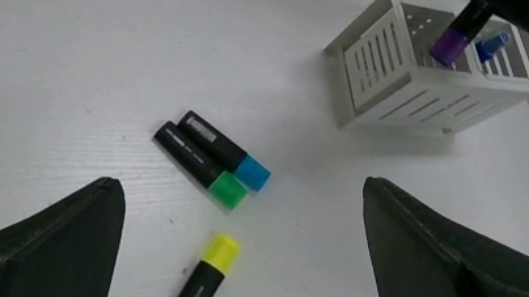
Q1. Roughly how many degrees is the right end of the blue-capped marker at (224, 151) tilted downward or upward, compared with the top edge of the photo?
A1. 40 degrees down

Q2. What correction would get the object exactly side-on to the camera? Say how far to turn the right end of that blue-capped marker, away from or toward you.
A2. Turn it 3 degrees toward me

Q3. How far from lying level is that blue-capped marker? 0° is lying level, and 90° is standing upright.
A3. 1 degree

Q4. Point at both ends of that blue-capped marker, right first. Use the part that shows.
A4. (264, 184) and (184, 117)

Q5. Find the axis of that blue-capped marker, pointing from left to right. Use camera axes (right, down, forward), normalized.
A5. [0.76, 0.64, 0.11]

